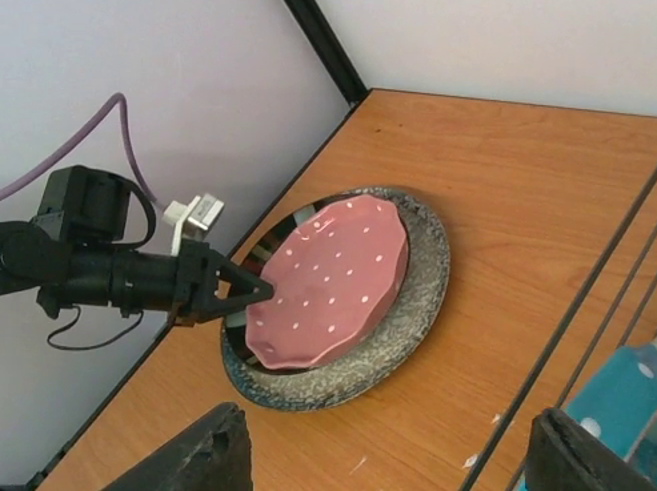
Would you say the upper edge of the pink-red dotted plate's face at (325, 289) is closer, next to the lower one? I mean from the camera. Nope.
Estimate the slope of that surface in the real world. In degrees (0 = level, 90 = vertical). 1 degree.
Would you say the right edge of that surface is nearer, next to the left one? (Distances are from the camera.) Yep.
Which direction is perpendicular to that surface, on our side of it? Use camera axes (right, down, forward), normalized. x=-0.52, y=-0.58, z=-0.63
